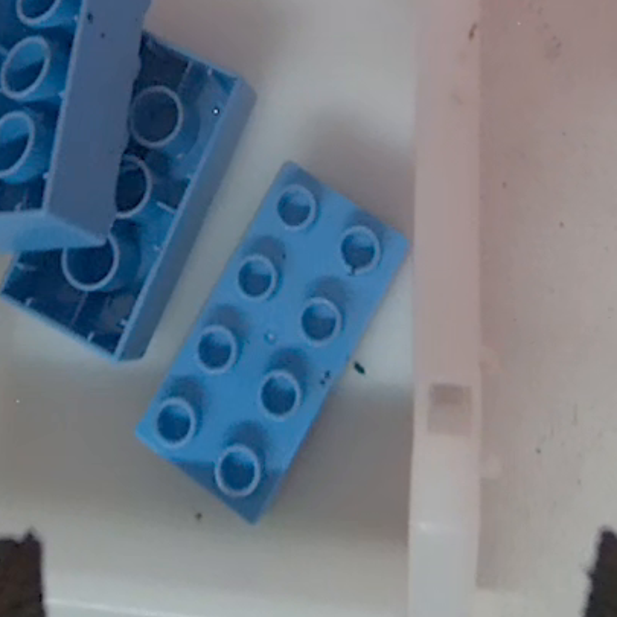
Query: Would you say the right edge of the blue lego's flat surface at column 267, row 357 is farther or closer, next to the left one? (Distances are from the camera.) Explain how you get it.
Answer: Normal (right, down, forward): x=-0.14, y=-0.04, z=-0.99
Result: Closer
